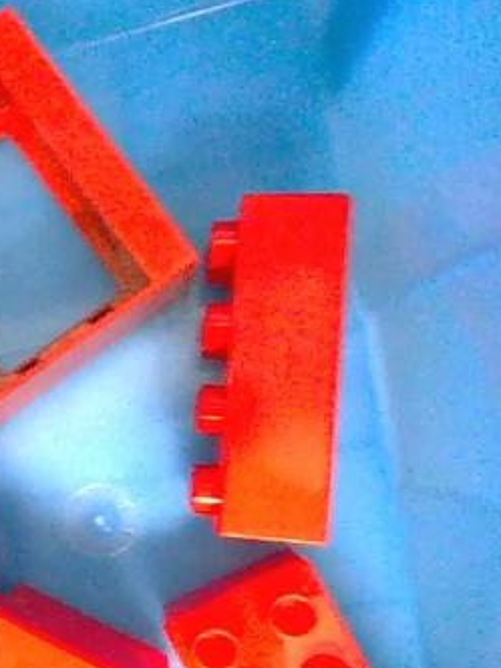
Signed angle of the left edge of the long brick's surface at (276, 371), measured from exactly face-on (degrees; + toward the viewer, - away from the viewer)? 5
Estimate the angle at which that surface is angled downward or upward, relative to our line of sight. 4 degrees up
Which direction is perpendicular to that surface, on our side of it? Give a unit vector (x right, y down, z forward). (0.05, -0.12, -0.99)
